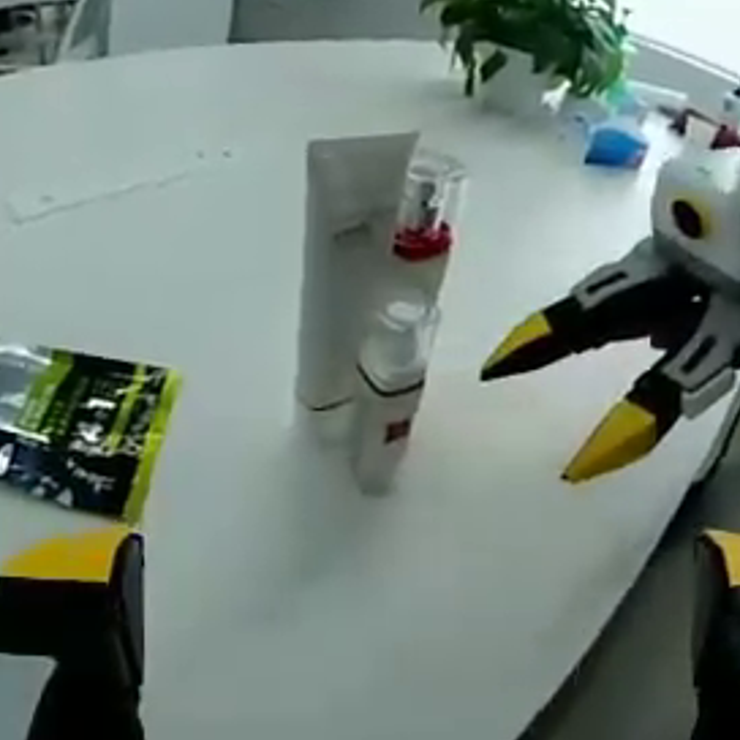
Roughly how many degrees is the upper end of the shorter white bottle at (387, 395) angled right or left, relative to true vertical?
2° left
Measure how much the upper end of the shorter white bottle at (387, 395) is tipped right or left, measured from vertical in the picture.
11° right
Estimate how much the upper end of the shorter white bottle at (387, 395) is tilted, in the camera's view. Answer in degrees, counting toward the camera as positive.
41
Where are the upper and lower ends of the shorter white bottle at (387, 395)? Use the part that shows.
(405, 297) and (369, 493)
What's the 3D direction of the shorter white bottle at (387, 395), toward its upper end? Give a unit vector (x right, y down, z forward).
x=0.13, y=-0.78, z=-0.61
